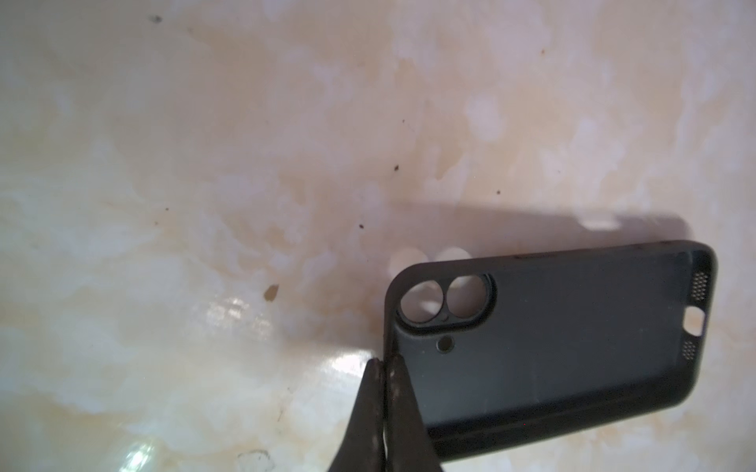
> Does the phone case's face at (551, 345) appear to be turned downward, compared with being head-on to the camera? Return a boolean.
true
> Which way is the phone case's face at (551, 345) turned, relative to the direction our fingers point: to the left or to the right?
to the right
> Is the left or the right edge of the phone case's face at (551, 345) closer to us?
the left edge
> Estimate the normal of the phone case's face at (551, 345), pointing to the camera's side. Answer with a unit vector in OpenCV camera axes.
[0.15, 0.23, -0.96]
